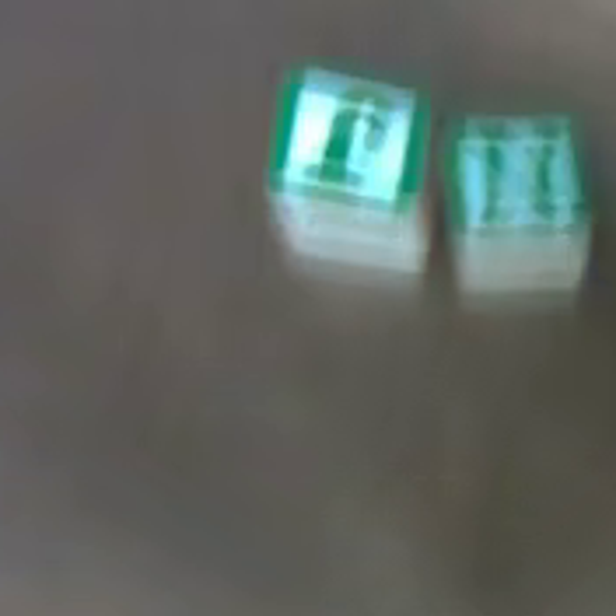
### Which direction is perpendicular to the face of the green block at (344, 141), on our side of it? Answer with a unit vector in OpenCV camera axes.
[-0.17, -0.40, -0.90]

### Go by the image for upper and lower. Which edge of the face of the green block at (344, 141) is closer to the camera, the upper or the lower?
lower

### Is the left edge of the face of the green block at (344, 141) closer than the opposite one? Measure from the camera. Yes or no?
no

